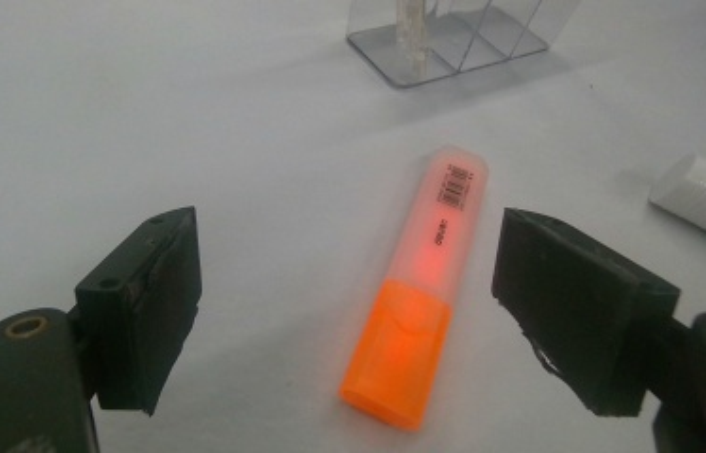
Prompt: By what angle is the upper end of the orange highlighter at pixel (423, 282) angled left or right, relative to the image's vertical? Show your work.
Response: Ends: upper (468, 150); lower (375, 417)
Result: right by 19°

